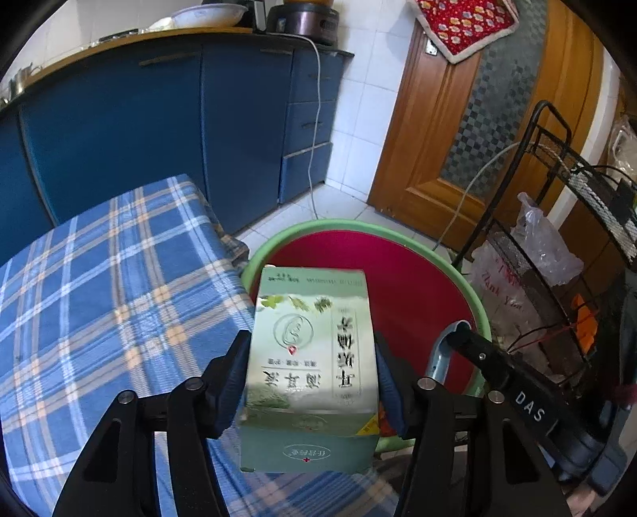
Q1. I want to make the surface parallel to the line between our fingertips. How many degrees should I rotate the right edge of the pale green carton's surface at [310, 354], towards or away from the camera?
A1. 0°

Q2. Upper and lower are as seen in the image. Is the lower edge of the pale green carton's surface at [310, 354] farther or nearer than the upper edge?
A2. Nearer

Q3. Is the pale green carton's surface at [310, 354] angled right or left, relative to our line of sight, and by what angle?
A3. 0°

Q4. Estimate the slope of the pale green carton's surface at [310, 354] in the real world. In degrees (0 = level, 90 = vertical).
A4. 6°

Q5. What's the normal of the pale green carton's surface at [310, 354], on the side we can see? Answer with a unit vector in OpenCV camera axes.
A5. [0.02, -0.69, -0.72]

